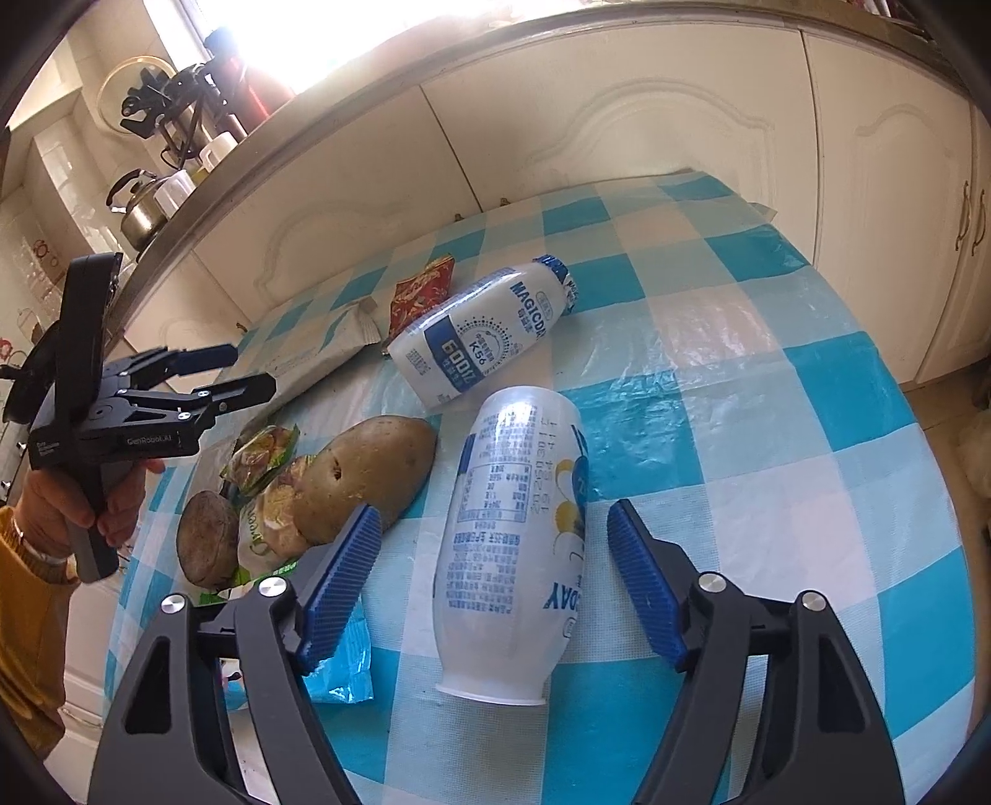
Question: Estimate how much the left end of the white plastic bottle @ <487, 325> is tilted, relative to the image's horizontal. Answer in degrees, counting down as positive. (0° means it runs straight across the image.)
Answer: 34

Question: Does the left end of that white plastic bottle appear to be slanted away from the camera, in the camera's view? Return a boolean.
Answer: False

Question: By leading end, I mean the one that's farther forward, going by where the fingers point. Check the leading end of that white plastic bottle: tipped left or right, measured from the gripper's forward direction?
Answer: Right.

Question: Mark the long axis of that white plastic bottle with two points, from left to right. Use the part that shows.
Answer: <405, 381> and <569, 272>

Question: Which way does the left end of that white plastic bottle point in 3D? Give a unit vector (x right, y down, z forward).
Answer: [-0.80, 0.58, -0.15]

